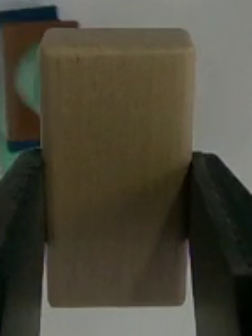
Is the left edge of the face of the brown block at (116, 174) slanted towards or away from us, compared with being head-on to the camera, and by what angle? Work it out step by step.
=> Normal (right, down, forward): [0.09, 0.42, -0.90]
Result: 5 deg towards
